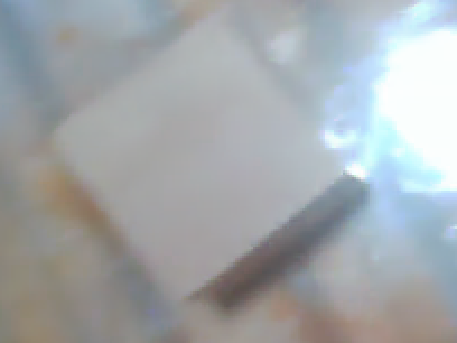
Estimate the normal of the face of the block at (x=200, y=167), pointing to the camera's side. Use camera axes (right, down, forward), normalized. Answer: [-0.23, -0.07, -0.97]
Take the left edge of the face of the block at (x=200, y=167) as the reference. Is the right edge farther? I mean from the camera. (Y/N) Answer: N
